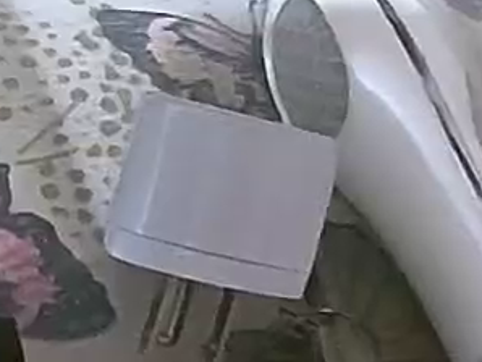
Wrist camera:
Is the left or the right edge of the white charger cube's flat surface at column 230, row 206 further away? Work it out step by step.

Normal (right, down, forward): x=0.32, y=-0.01, z=-0.95
Result: The right edge

